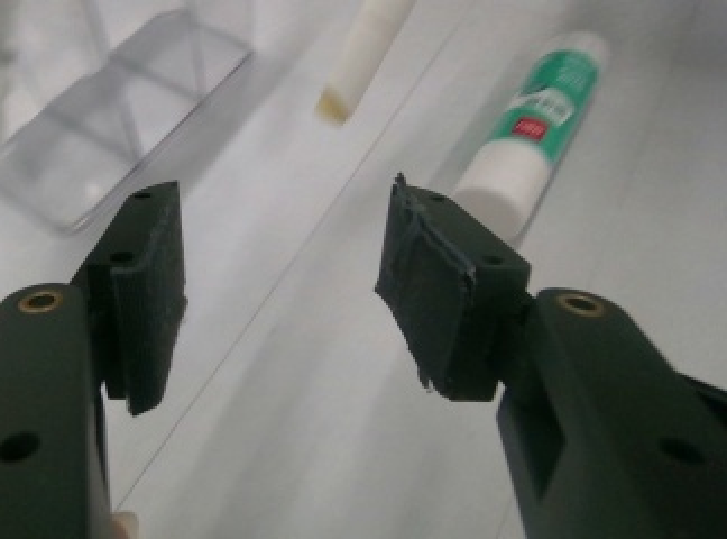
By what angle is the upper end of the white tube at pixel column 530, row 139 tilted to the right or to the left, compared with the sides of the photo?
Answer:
To the right by 30 degrees.
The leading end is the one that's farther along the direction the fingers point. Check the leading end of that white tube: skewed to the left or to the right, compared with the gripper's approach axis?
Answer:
To the right.
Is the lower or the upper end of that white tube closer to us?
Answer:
The lower end.
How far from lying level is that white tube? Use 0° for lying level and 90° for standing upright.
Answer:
1 degree.
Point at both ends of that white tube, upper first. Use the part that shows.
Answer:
column 592, row 34 and column 479, row 228
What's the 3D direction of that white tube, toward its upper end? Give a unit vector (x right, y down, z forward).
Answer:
(0.49, -0.73, 0.47)
